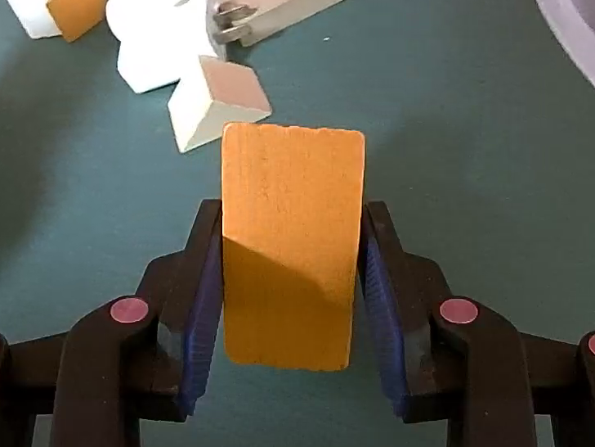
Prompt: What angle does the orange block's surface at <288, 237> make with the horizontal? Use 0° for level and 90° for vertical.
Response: 45°.

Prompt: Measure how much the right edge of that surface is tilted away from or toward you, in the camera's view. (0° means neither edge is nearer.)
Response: 4° toward me.

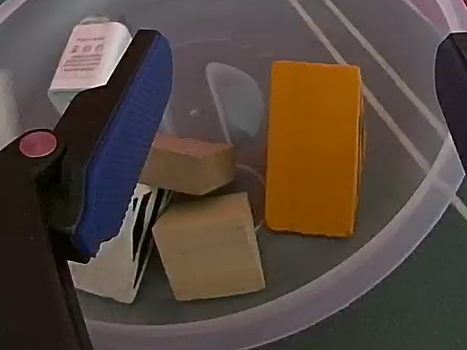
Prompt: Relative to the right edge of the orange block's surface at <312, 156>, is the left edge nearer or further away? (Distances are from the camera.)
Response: Further away.

